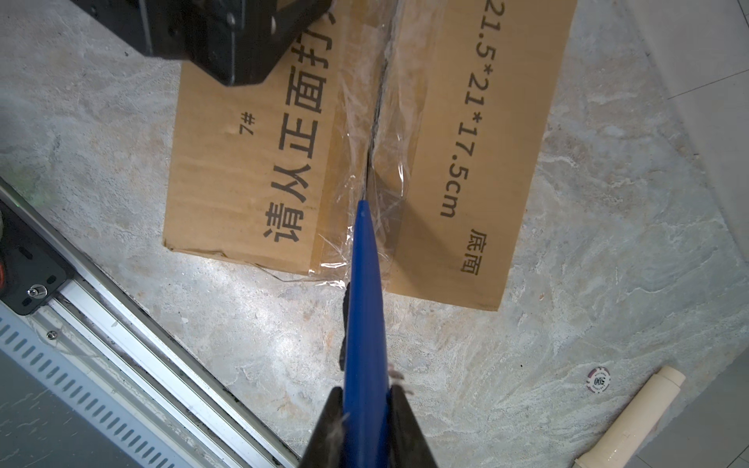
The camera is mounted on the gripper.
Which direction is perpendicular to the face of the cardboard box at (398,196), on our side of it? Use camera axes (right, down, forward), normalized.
(0.16, 0.05, -0.99)
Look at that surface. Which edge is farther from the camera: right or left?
right
